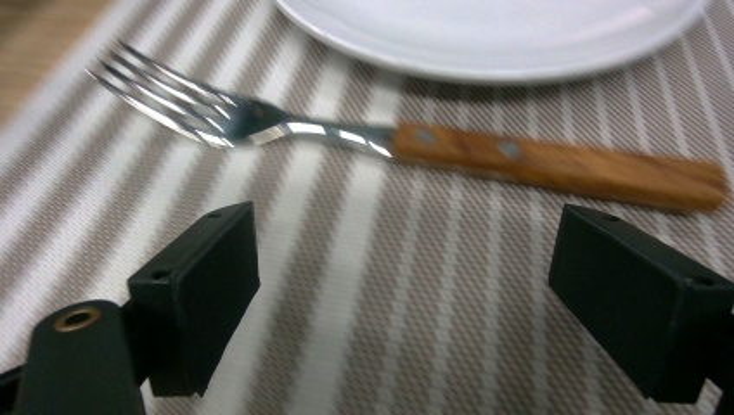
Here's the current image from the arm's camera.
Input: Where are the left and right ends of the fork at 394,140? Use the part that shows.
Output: 86,91 and 726,194
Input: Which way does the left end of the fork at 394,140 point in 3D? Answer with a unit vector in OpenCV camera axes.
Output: x=-0.95, y=-0.20, z=0.25
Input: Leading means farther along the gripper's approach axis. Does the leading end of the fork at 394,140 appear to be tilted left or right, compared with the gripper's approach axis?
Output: Left
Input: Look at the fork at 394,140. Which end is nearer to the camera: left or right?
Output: Right
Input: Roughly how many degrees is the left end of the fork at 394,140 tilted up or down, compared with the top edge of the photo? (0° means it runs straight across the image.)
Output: 9 deg up
